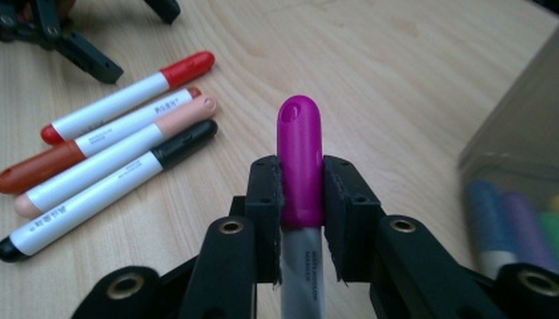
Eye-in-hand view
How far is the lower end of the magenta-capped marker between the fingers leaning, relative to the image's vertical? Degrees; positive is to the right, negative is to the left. 2
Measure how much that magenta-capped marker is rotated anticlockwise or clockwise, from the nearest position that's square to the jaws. Anticlockwise by 1 deg
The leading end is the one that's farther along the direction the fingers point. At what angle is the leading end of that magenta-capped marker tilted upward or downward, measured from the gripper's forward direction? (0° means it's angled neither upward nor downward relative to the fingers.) Up by 55 deg
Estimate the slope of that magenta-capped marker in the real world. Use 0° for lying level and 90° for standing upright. 17 deg
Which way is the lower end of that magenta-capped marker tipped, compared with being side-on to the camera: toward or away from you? Toward
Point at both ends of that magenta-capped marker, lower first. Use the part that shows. (303, 226) and (299, 96)
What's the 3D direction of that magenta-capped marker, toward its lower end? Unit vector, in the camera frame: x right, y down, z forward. x=0.01, y=0.96, z=-0.29
